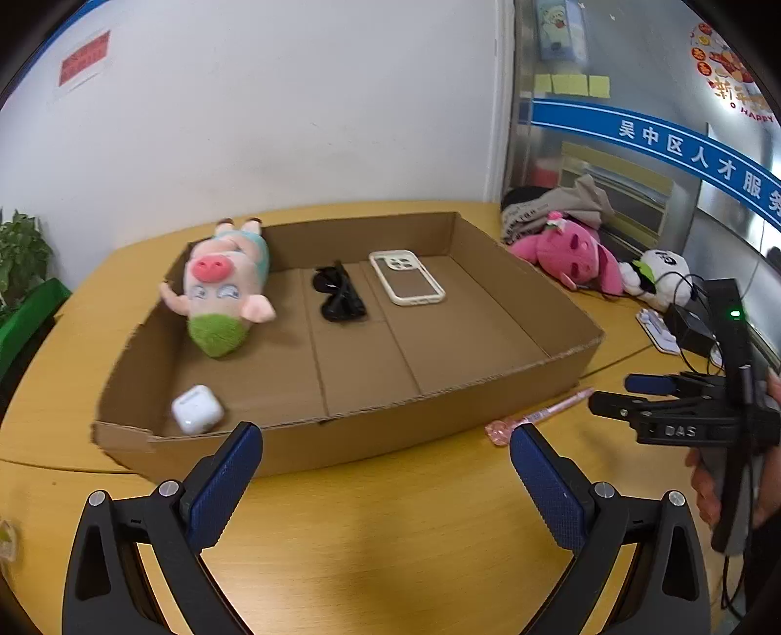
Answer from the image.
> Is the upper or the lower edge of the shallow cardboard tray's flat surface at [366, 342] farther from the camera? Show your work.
Normal (right, down, forward): x=0.06, y=-0.81, z=-0.59
Result: Upper.
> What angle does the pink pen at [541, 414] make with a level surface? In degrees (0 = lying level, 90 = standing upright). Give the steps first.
Ends: right [594, 390]; left [486, 435]
Axis, left to right (right, down, forward): x=0.94, y=-0.11, z=0.31
Up: x=0.05, y=-0.81, z=-0.59
Result: 3°.
